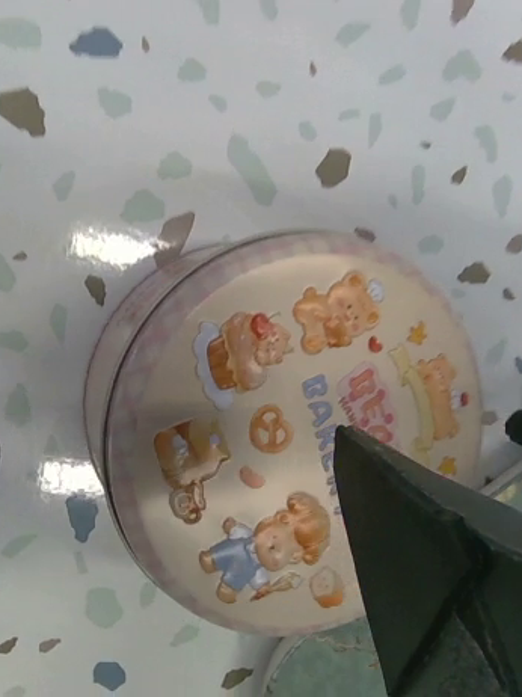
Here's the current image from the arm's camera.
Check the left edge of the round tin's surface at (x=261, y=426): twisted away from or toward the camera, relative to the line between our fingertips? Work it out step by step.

Normal (right, down, forward): (0.39, 0.11, -0.91)
Line between the fingertips: (0.99, 0.00, 0.13)
Result: toward the camera

